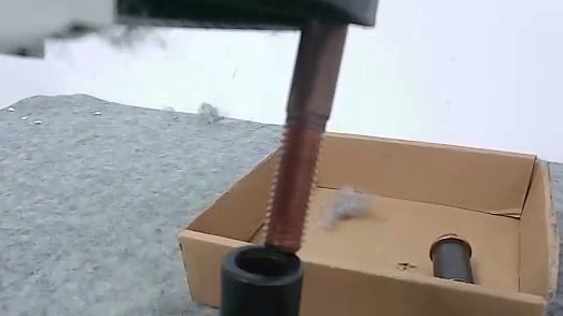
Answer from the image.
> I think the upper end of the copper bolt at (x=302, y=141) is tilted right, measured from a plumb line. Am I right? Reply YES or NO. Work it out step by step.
Ends: upper (x=325, y=21); lower (x=281, y=250)
Axis, lower to upper (right, down, forward): [0.17, -0.97, -0.18]
Up: [-0.05, -0.93, -0.36]
Result: YES
